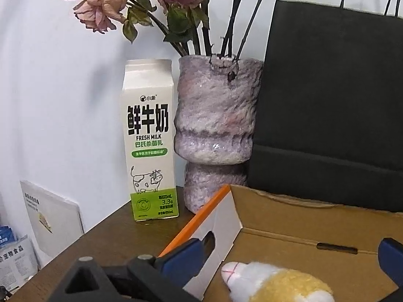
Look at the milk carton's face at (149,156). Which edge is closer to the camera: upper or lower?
upper
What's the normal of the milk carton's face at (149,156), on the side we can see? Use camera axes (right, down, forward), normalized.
[0.20, 0.27, -0.94]
